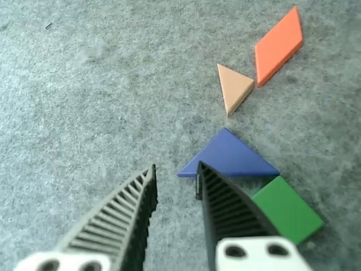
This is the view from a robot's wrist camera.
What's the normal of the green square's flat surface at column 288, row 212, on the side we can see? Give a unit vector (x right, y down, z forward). [-0.25, -0.30, -0.92]
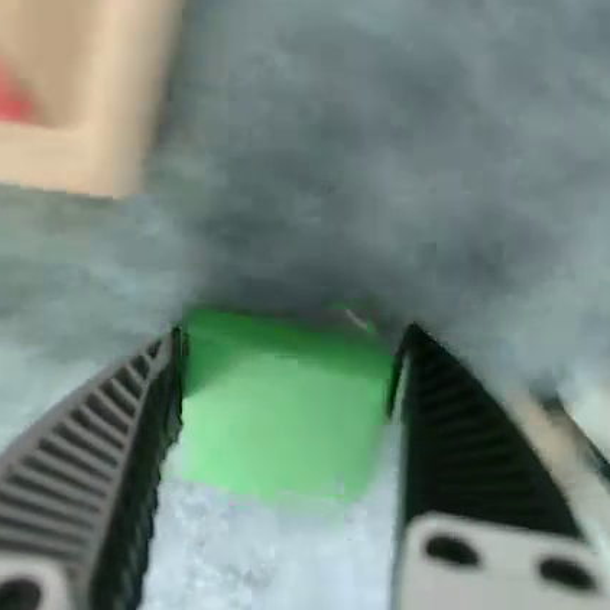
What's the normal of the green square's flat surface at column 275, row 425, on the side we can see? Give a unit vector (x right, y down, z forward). [-0.06, 0.49, -0.87]
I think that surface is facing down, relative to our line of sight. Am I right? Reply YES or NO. YES
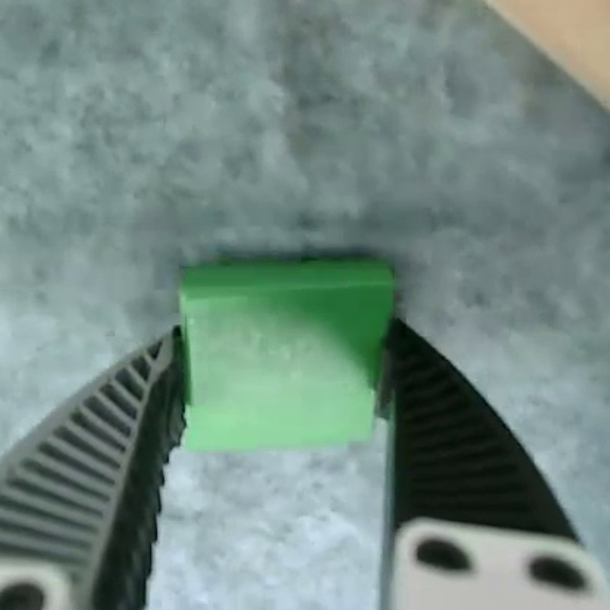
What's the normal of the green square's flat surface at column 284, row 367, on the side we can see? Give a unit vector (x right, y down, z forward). [0.14, 0.53, -0.84]
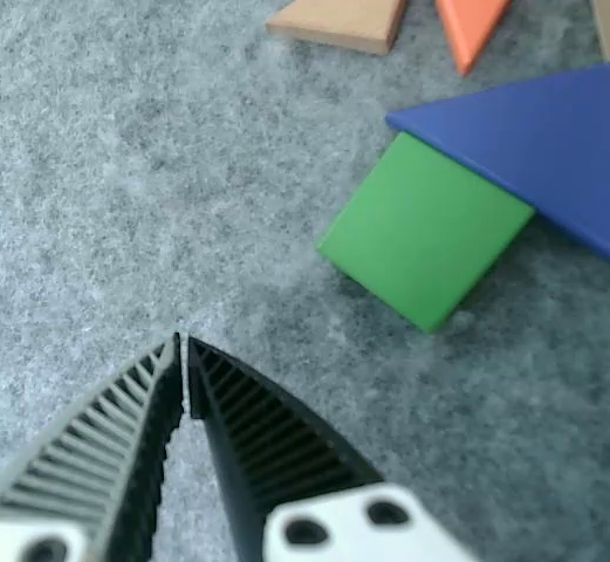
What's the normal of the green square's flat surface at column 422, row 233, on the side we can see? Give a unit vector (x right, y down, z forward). [-0.23, -0.08, -0.97]
